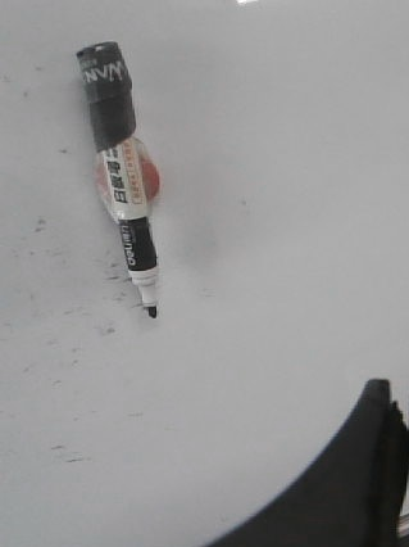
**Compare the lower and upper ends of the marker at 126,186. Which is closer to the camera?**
Upper.

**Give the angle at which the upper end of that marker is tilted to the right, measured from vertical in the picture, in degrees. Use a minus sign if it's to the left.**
-11

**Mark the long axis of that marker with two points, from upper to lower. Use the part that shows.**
97,43 and 152,318

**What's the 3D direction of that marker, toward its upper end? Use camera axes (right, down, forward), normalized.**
[-0.13, -0.91, -0.38]

